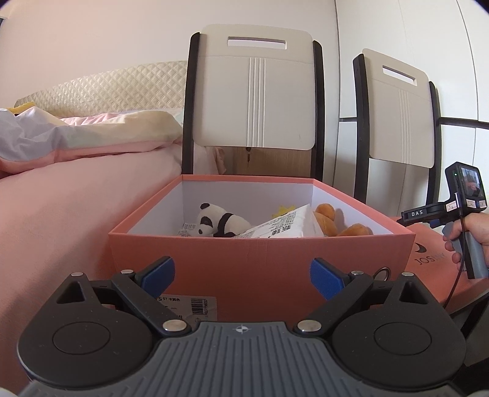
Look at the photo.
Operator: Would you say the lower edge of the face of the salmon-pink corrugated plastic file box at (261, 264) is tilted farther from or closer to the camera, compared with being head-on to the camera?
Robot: Farther from the camera
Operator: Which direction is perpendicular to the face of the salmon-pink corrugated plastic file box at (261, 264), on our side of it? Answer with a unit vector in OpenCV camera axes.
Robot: [0.06, 0.24, -0.97]
